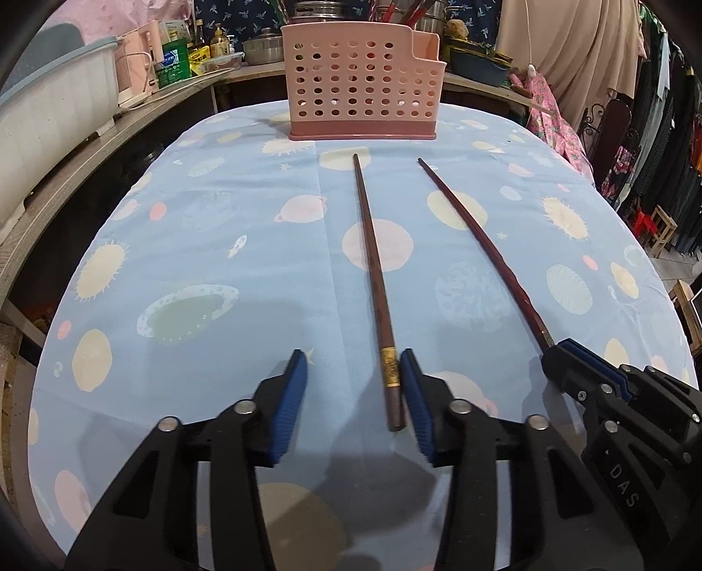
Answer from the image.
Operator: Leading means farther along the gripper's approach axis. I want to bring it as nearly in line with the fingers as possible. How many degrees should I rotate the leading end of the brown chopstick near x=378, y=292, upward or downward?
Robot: Turn it down by 37°
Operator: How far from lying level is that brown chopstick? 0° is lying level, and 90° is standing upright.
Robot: 1°
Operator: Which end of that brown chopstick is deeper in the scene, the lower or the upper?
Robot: Upper
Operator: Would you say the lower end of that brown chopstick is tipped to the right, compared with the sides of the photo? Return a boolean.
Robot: True
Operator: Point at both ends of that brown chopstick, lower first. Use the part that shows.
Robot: x=397, y=430 and x=354, y=154
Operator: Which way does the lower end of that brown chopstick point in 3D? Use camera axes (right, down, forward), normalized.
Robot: (0.07, 0.79, -0.61)
